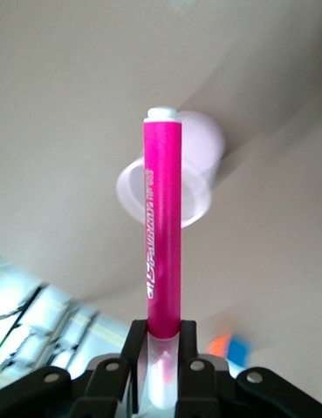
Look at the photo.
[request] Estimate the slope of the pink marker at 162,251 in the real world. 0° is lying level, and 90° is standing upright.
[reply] 25°
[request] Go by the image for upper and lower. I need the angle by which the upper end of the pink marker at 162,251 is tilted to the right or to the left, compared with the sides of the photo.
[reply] left by 1°
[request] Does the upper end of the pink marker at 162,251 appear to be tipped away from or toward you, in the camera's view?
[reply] toward
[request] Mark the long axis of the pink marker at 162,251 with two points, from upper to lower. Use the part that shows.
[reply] 161,107 and 164,408
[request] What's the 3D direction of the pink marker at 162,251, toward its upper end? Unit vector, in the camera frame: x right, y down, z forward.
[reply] [-0.01, -0.95, -0.32]
